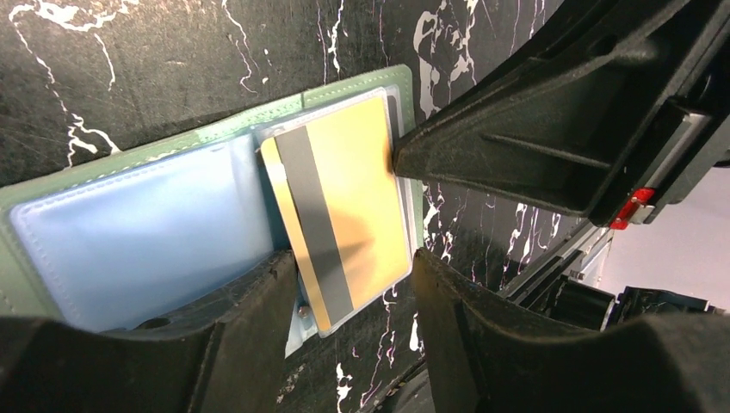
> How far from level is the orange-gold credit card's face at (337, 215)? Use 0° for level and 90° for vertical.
6°
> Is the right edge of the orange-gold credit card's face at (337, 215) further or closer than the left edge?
Further
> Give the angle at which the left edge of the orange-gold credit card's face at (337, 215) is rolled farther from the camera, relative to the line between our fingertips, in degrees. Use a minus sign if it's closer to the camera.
-38
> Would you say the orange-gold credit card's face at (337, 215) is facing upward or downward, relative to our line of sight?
Downward
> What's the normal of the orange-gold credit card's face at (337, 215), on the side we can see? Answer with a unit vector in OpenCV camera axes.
[0.63, 0.25, -0.73]
